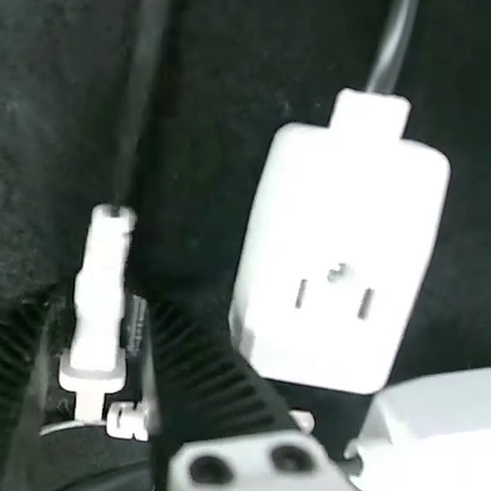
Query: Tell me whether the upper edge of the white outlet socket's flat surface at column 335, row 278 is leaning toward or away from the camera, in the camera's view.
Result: Toward.
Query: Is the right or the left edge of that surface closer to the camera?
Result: Left.
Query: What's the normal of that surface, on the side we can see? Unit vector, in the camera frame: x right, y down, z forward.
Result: x=0.09, y=0.38, z=-0.92
